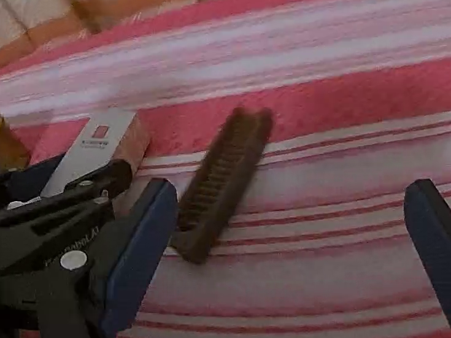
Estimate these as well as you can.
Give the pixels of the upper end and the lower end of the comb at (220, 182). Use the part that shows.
(257, 104) and (184, 260)
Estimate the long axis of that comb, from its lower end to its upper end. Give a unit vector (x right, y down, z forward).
[0.37, -0.78, 0.51]
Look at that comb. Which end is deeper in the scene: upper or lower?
upper
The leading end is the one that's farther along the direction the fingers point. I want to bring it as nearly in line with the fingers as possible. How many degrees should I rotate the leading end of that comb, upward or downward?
turn it 27° down
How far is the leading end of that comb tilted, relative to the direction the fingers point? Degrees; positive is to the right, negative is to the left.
17
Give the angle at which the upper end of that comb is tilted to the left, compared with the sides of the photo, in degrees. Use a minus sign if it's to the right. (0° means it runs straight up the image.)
-25
